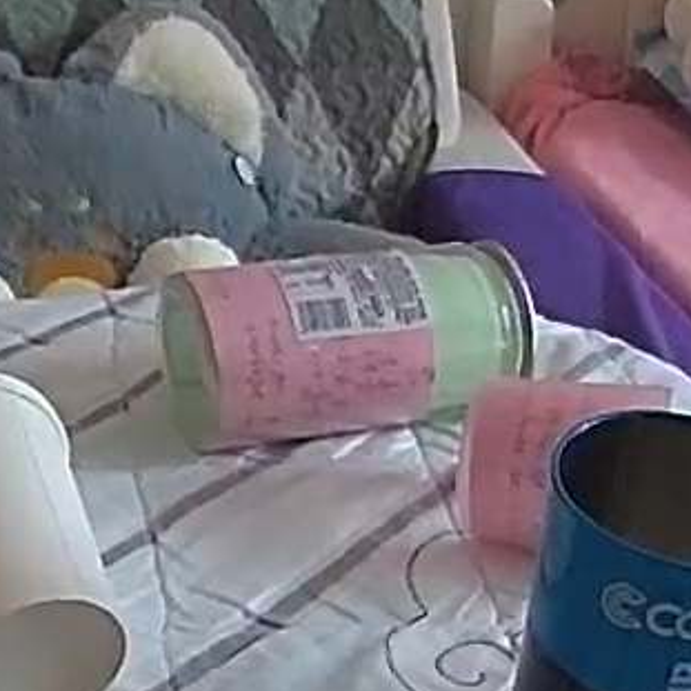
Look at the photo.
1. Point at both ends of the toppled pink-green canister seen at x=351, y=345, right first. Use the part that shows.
x=538, y=318 and x=164, y=376
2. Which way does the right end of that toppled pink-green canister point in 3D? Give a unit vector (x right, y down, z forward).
(0.92, -0.15, 0.37)
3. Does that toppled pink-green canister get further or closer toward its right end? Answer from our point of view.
Further
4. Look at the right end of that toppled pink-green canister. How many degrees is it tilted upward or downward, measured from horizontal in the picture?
Up by 9 degrees
